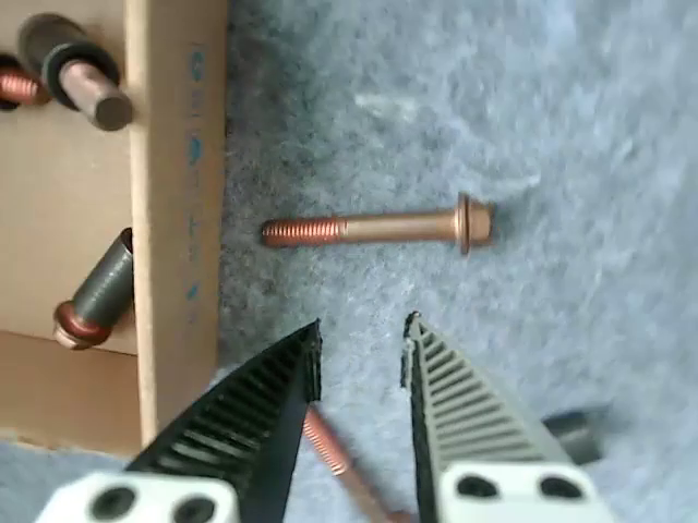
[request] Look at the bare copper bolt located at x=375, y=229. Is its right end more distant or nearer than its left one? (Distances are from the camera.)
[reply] Nearer.
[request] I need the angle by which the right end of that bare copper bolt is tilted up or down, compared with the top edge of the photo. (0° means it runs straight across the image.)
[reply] Up by 2 degrees.
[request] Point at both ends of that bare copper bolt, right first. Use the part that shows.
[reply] x=492, y=225 and x=262, y=232
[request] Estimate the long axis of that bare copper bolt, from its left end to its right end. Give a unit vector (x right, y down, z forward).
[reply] (0.95, -0.01, -0.31)
